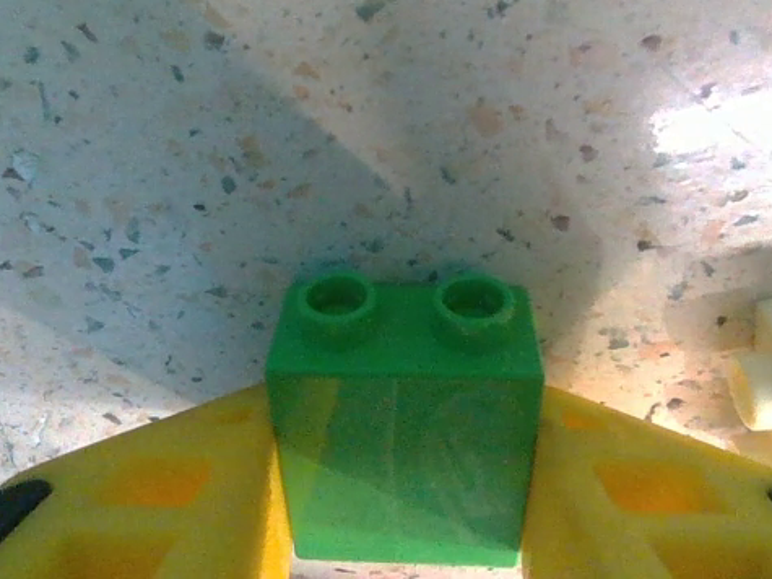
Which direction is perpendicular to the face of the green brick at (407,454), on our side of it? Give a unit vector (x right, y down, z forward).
(-0.04, 0.58, -0.81)

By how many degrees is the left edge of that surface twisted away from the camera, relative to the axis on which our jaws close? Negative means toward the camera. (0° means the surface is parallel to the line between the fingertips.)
0

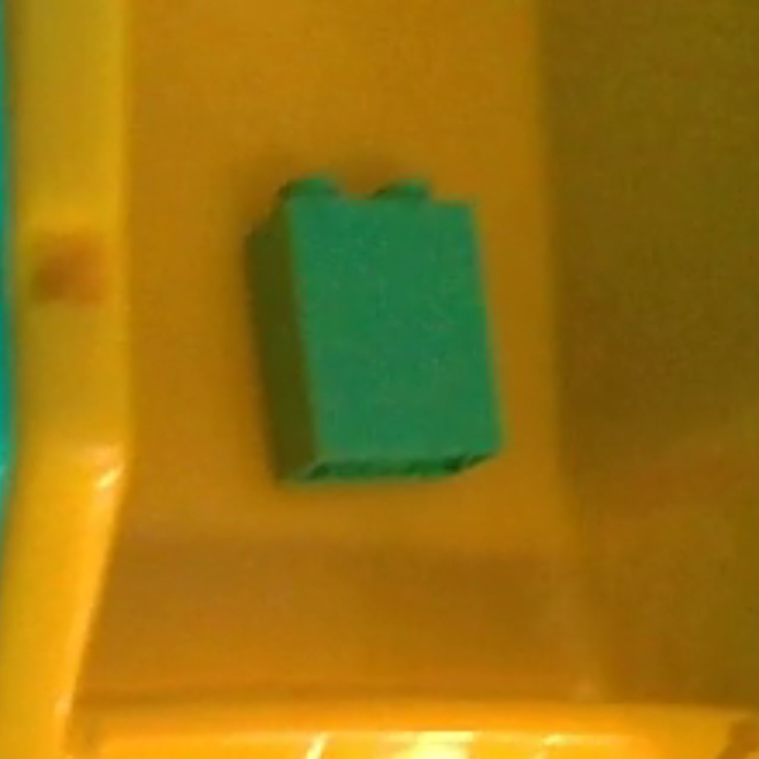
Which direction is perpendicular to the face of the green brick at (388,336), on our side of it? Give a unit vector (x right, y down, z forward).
(0.44, -0.31, -0.84)

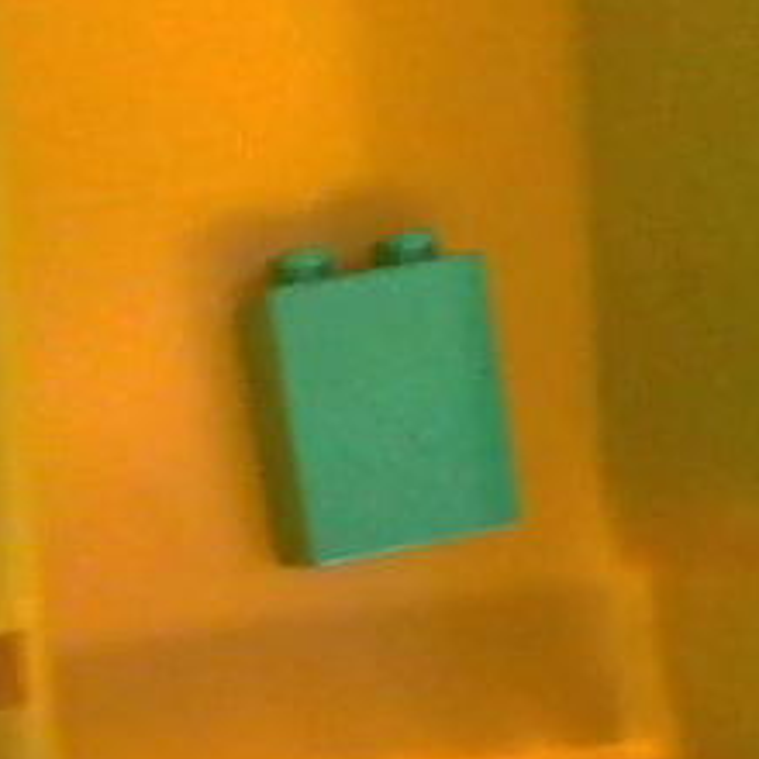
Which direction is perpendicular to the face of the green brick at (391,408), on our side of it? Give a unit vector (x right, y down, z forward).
(0.37, -0.11, -0.92)

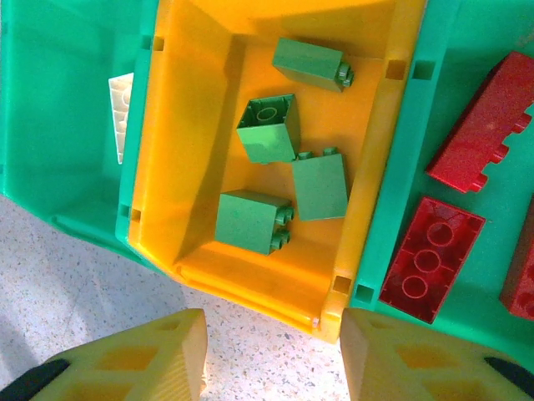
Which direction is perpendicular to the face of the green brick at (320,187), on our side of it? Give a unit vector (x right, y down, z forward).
(-0.38, 0.11, -0.92)

